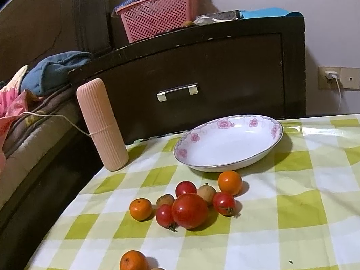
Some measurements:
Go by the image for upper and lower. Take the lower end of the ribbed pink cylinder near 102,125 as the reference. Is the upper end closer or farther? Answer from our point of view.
closer
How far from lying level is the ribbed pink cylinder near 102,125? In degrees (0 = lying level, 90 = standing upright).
89°
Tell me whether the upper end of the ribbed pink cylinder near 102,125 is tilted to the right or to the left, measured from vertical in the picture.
left
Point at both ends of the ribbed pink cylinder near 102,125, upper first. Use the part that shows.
87,82 and 120,168
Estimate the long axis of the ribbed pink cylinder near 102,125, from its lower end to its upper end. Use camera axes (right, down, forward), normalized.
(-0.28, -0.89, -0.35)
